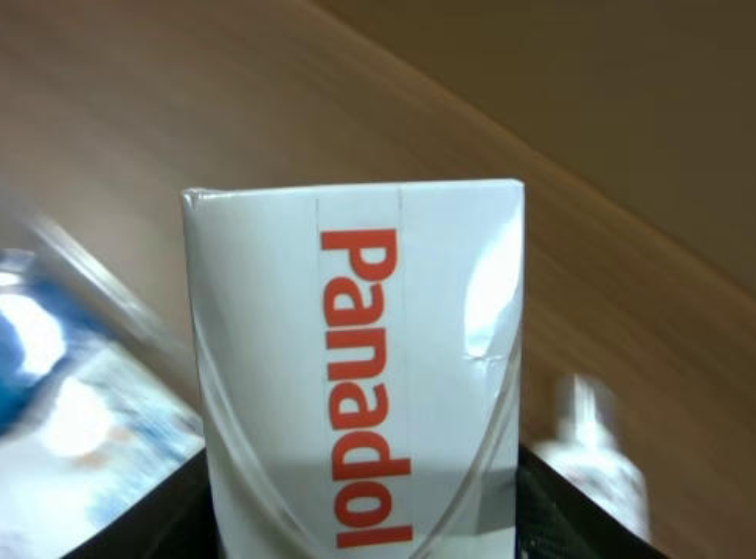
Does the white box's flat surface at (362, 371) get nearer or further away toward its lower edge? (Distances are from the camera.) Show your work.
Normal (right, down, forward): [0.16, 0.09, -0.98]
Result: Further away
